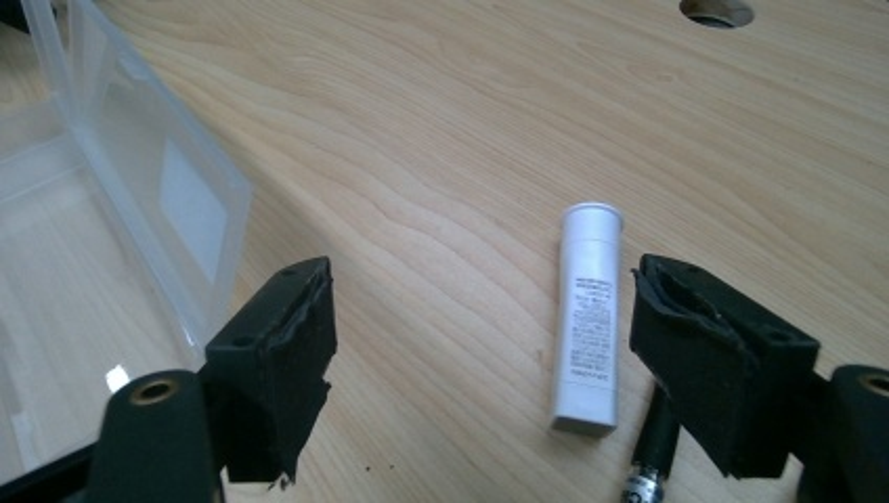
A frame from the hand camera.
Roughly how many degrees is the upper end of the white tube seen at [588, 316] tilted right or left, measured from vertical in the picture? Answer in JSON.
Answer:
{"direction": "right", "degrees": 2}
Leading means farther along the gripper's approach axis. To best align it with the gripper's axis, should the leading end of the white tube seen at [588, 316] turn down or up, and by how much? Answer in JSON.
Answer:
{"turn": "down", "degrees": 40}
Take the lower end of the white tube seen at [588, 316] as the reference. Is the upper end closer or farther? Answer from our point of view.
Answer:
farther
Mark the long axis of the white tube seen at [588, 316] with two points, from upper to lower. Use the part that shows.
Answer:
[591, 204] and [584, 435]
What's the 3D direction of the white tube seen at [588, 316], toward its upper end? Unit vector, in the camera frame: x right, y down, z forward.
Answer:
x=0.19, y=-0.83, z=0.52
